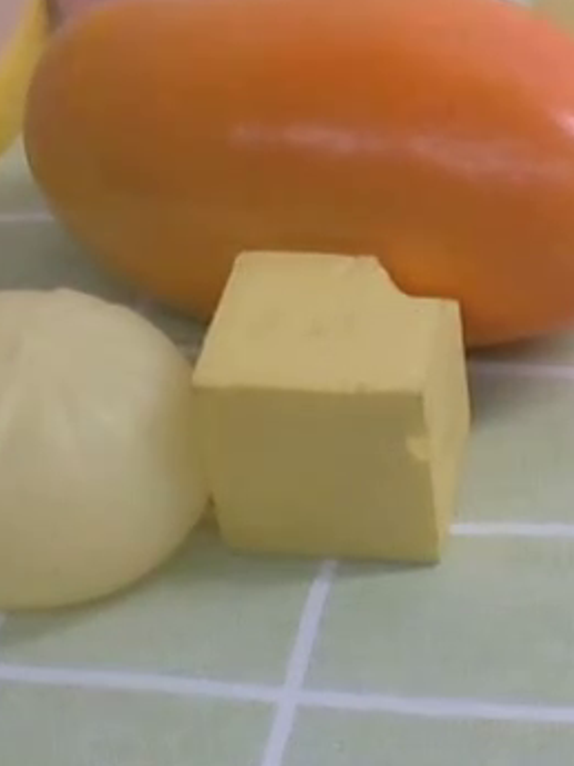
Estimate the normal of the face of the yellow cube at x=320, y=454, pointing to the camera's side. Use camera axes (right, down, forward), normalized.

[-0.21, 0.62, -0.75]

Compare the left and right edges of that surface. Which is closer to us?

Right

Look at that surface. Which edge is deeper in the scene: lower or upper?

Lower

